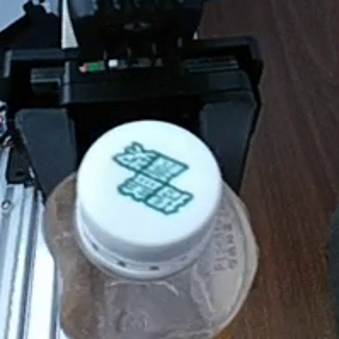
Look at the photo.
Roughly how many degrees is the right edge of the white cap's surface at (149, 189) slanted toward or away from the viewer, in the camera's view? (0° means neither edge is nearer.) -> away by 1 degree
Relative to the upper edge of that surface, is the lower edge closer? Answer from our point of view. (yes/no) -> yes
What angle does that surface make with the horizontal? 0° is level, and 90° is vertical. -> 19 degrees
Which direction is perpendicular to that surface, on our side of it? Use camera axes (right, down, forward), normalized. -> x=0.04, y=-0.30, z=-0.95
